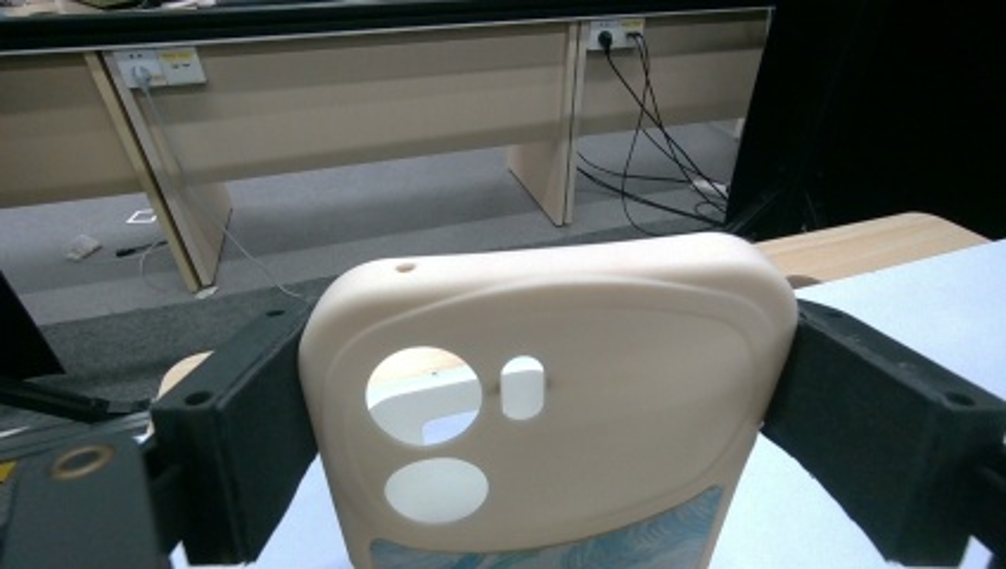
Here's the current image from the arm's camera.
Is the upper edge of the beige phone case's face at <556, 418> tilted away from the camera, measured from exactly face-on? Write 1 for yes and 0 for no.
0
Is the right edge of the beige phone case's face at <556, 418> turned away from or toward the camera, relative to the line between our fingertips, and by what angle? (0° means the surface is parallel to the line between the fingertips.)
away by 6°
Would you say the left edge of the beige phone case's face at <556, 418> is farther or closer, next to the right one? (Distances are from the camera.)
closer
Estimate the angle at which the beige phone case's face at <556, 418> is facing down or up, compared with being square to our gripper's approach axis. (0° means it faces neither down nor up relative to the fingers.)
down by 6°
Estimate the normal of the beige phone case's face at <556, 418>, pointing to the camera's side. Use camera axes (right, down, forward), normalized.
x=0.11, y=0.39, z=-0.91
